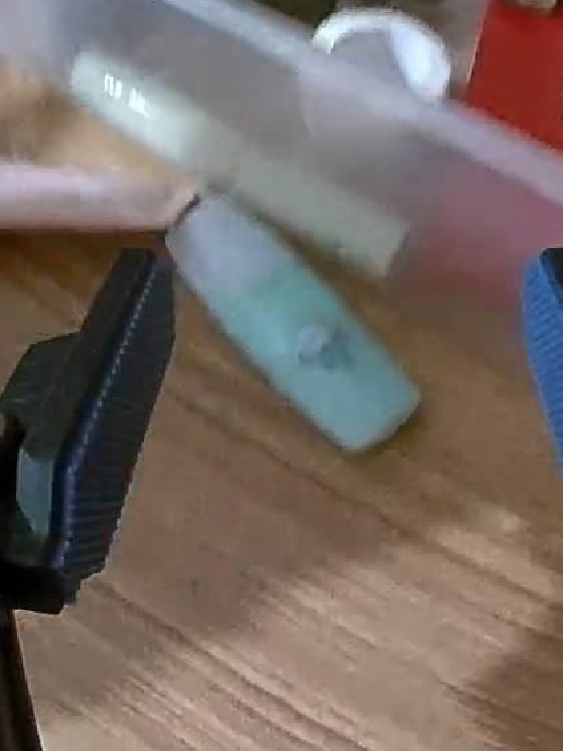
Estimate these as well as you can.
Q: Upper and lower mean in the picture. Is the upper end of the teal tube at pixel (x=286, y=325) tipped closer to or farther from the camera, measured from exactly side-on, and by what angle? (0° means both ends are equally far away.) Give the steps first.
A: Ends: upper (x=184, y=211); lower (x=392, y=436)
Axis, lower to upper (right, down, forward): x=-0.62, y=-0.71, z=0.33
Result: 22 degrees farther
